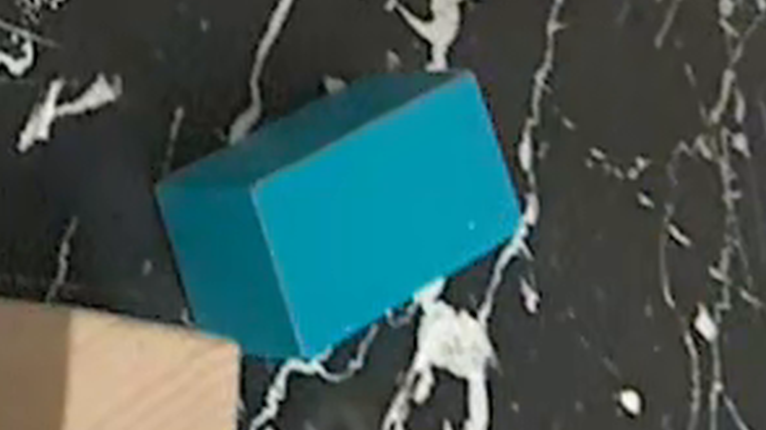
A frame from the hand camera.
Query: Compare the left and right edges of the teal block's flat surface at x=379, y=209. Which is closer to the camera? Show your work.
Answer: Normal (right, down, forward): [0.67, 0.01, -0.74]
Result: Left.
